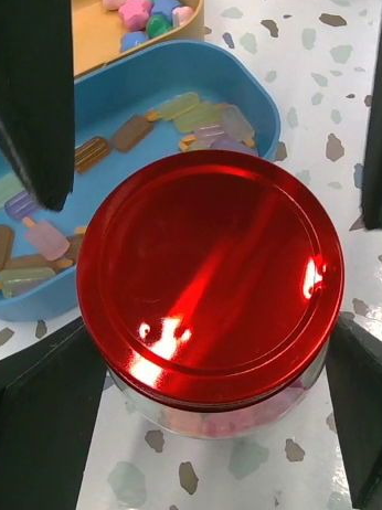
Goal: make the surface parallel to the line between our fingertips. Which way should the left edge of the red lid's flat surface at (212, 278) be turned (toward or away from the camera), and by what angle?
0 deg
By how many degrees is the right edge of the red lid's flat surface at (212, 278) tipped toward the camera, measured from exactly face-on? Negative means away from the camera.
3
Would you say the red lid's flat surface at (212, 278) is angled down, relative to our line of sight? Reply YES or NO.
NO
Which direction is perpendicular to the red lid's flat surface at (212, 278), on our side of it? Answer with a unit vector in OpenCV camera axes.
(-0.09, -0.39, -0.92)
